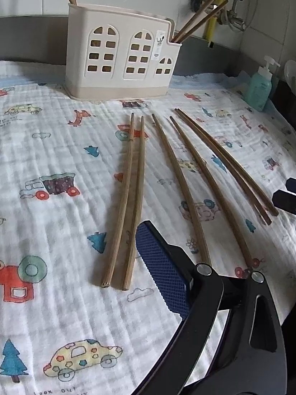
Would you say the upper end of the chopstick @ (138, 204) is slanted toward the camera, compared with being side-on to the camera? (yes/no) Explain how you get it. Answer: Ends: upper (142, 116); lower (124, 290)
Axis, lower to upper (right, down, forward): [0.03, -0.77, 0.64]
Result: No.
